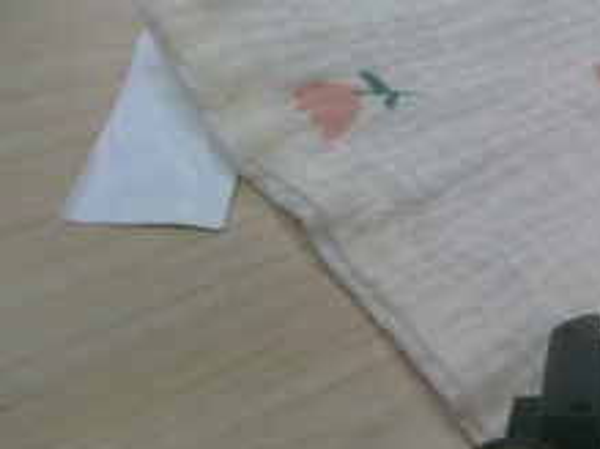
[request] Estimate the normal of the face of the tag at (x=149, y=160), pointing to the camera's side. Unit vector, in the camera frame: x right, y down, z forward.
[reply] [-0.19, -0.65, -0.74]
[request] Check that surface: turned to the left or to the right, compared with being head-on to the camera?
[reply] to the left
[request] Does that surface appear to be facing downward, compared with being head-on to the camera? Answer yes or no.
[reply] no
